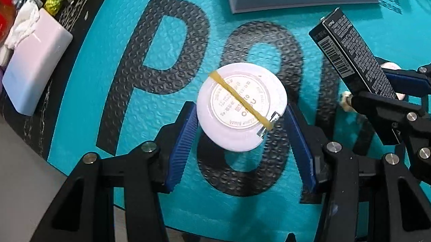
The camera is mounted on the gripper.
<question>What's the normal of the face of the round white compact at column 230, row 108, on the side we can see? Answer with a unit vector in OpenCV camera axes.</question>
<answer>[-0.04, -0.11, -0.99]</answer>
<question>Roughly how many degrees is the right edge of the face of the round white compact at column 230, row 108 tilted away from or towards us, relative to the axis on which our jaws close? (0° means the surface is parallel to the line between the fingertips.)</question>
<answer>Away by 3°</answer>
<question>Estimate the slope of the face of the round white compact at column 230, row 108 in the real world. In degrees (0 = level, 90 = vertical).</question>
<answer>5°</answer>
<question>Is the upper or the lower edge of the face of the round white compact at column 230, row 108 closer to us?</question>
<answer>Lower</answer>
